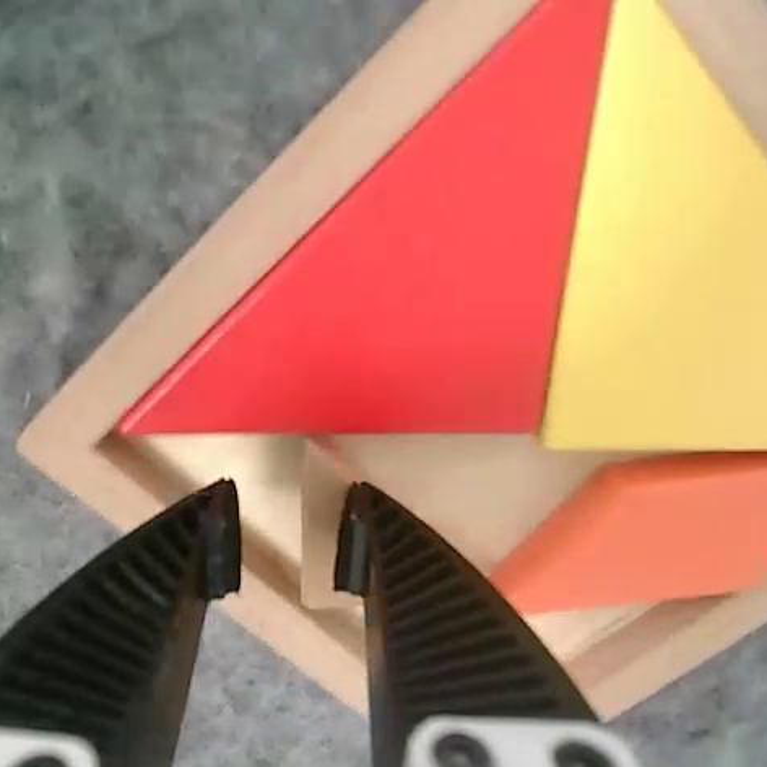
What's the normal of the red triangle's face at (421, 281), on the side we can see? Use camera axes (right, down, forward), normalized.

x=0.10, y=0.39, z=-0.92

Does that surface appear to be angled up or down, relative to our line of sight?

down

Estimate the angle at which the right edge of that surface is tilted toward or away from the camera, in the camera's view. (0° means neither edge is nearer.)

9 deg away

